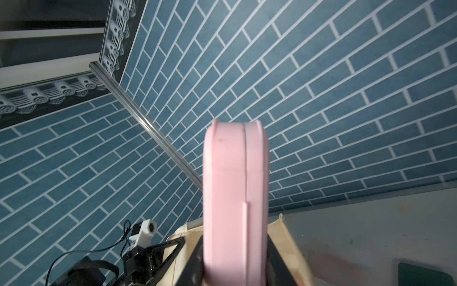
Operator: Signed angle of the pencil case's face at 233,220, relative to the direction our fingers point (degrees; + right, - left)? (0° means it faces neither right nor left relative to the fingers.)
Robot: -1
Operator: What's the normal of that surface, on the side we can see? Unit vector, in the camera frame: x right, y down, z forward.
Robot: [-0.03, 0.06, -1.00]
